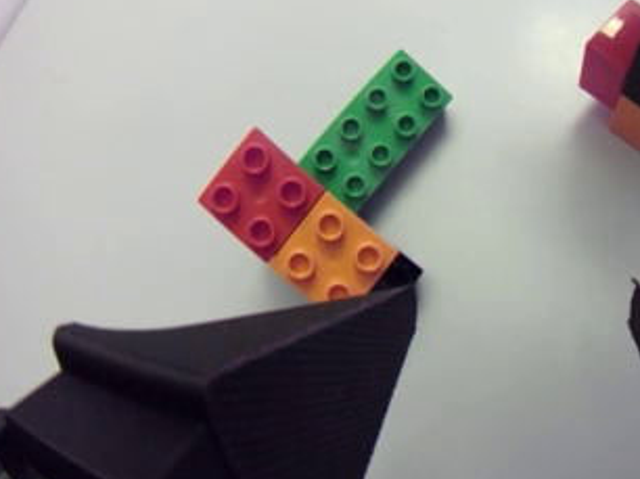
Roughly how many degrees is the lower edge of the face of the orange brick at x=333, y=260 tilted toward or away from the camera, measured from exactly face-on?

5 degrees away

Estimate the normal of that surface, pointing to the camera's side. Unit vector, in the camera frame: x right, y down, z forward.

(-0.03, 0.04, -1.00)

